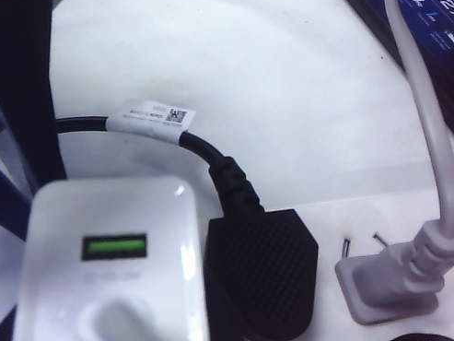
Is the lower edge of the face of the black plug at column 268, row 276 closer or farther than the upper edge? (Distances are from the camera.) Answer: Closer
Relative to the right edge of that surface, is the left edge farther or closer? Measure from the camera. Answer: Closer
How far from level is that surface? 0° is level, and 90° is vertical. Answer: 2 degrees
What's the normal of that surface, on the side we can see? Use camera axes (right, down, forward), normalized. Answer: x=0.11, y=-0.46, z=-0.88
